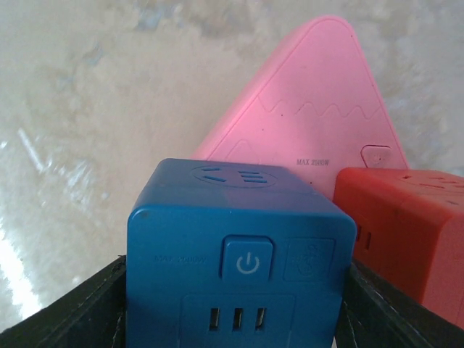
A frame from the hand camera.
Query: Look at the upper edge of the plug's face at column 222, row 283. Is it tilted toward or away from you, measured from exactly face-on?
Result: Toward
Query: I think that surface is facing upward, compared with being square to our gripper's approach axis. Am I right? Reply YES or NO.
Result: YES
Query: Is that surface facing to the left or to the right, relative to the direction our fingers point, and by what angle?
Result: Right by 8 degrees
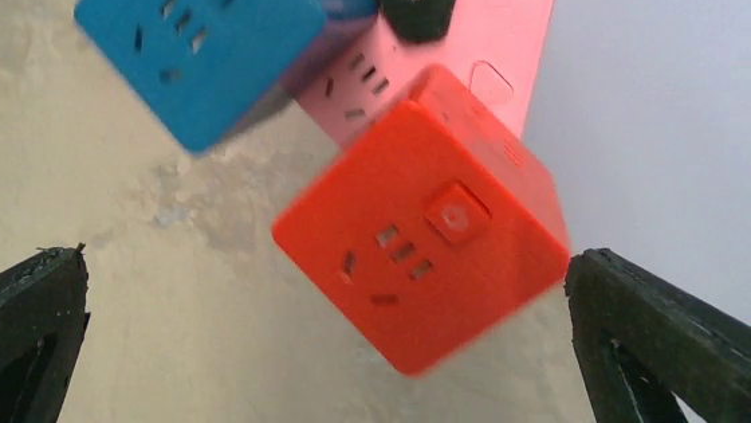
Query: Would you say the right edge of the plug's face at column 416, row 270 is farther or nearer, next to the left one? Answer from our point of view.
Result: Nearer
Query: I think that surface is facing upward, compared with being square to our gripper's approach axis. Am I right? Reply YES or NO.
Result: YES
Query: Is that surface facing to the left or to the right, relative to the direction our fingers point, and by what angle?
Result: Left by 18 degrees
